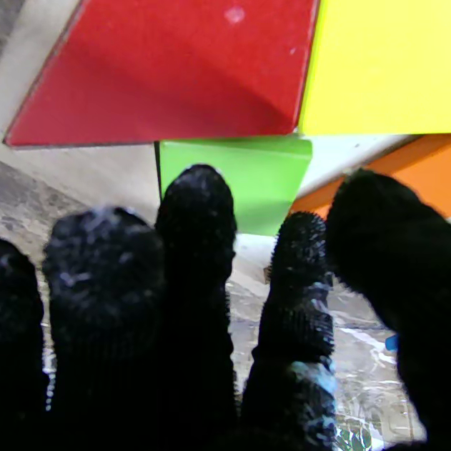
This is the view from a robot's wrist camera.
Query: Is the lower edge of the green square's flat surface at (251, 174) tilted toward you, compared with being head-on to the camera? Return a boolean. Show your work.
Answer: Normal (right, down, forward): [0.02, 0.75, -0.66]
Result: false
